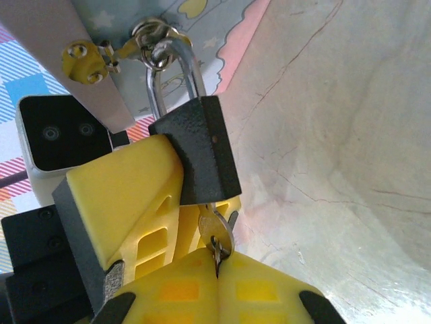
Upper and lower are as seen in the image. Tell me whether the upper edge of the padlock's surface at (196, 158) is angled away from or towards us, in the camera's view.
Towards.
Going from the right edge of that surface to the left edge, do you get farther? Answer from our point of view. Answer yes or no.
Yes.
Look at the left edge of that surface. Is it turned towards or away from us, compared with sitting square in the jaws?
Away.
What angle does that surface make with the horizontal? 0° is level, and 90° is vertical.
36 degrees.
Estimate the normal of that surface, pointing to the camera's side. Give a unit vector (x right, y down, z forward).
(-0.67, 0.18, -0.72)
